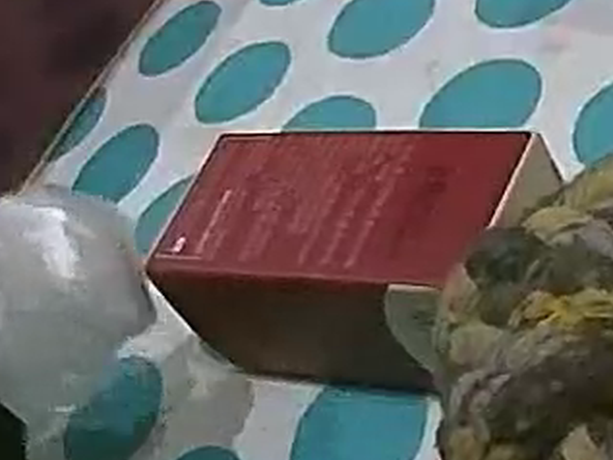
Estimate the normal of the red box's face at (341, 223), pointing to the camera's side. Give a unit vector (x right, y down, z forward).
x=-0.51, y=-0.58, z=-0.63
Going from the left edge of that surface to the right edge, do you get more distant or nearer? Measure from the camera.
Nearer.
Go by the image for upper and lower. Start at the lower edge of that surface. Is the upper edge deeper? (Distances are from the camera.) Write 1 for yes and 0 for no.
1
